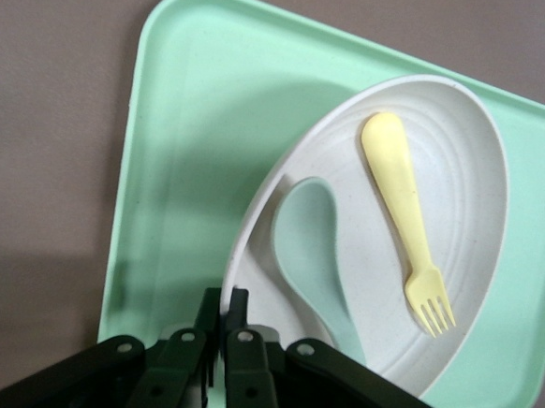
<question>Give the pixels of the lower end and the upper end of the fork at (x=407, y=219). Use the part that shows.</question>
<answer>(x=440, y=335) and (x=377, y=114)</answer>
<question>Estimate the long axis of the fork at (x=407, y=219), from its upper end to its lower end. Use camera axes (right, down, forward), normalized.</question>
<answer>x=0.36, y=0.85, z=0.39</answer>
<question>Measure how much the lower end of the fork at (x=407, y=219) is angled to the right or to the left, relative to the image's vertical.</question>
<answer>To the right by 16 deg</answer>
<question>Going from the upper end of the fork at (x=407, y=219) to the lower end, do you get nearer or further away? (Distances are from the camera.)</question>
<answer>Further away</answer>
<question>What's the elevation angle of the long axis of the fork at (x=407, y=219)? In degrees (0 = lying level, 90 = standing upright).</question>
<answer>3 deg</answer>
